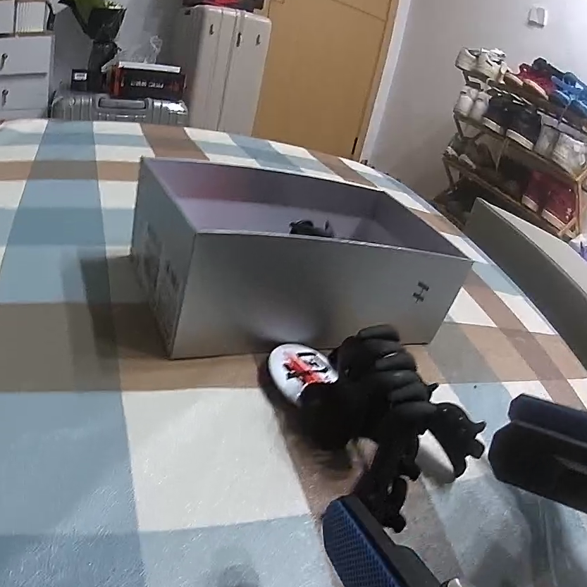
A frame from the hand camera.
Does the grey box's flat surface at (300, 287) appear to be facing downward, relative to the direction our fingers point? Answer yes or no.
yes
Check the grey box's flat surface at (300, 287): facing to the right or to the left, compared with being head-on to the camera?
to the right
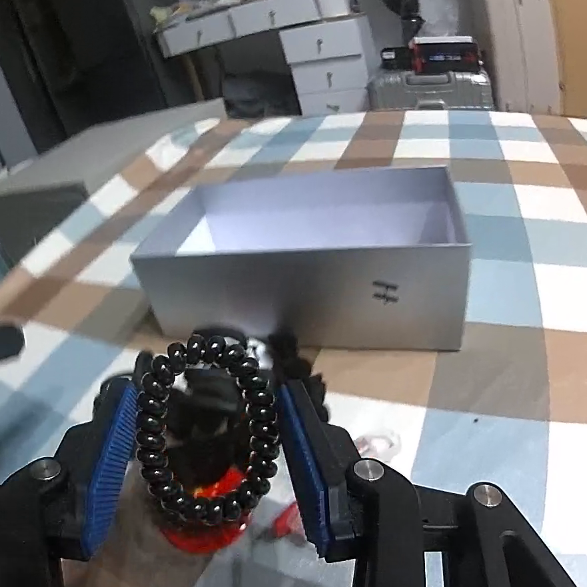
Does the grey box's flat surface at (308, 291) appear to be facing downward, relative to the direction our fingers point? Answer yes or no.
yes
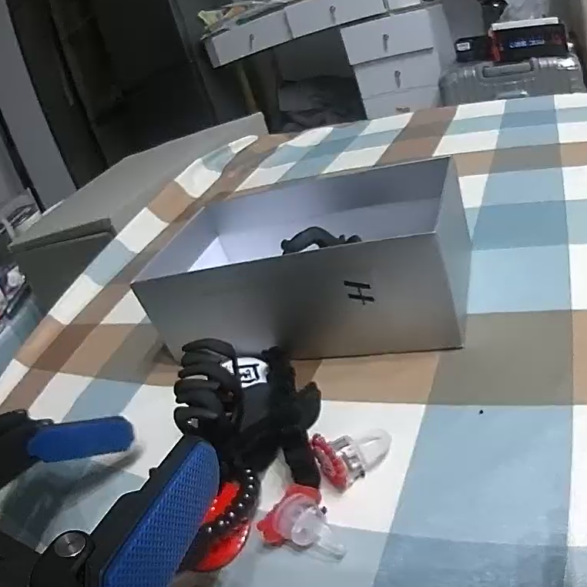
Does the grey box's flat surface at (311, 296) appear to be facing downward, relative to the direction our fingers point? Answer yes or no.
yes
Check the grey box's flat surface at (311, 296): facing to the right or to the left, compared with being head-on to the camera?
to the left
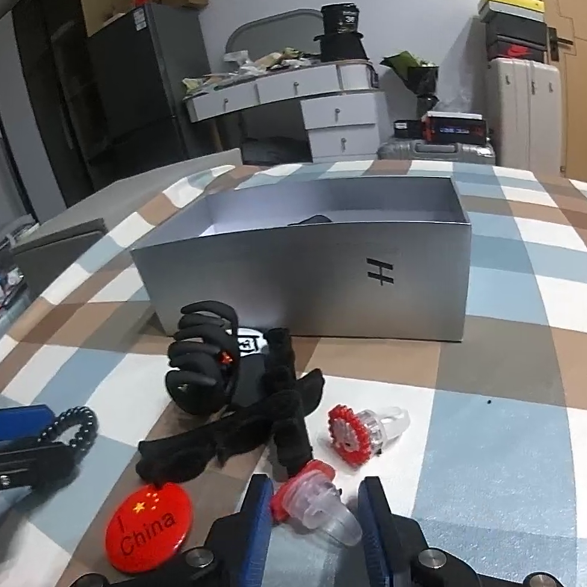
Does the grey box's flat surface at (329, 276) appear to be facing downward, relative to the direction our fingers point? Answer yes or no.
yes
